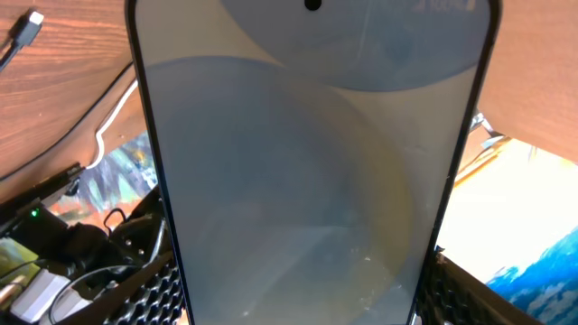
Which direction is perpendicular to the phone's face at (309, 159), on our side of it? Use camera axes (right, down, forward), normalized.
x=-0.03, y=0.41, z=-0.91
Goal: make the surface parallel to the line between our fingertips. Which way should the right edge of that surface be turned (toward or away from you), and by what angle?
turn it away from me by 2 degrees
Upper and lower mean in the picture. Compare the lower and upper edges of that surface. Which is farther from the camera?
the lower edge
